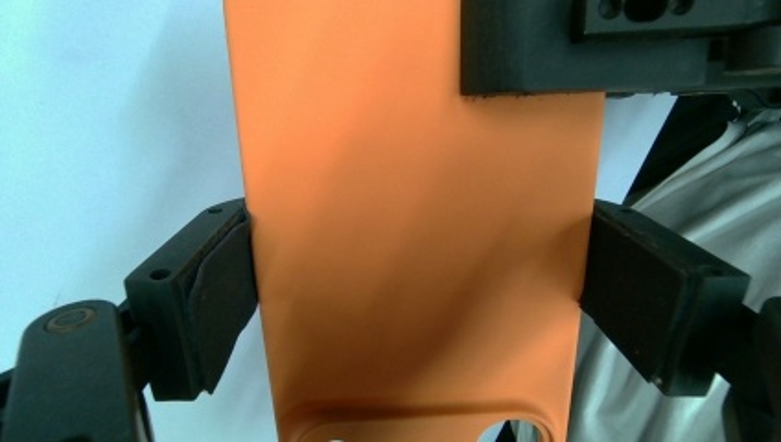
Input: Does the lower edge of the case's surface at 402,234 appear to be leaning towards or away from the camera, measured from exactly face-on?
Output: Away from the camera
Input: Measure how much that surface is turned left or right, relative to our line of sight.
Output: Right by 2 degrees
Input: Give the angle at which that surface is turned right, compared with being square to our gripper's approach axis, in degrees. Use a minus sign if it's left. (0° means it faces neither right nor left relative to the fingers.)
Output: 1
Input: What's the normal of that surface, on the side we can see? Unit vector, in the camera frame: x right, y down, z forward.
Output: x=0.01, y=0.26, z=-0.97
